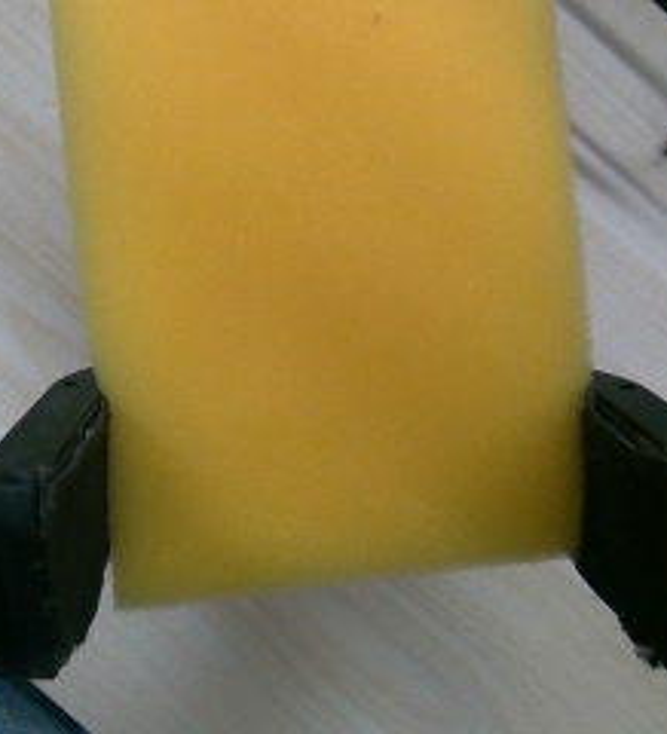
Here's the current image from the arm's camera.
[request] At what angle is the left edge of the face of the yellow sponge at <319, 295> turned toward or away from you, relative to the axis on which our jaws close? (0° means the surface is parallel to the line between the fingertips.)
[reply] 0°
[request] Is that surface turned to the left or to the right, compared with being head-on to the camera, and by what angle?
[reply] 4° right
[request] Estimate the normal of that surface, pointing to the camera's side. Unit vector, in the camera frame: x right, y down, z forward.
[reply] [0.08, 0.02, -1.00]
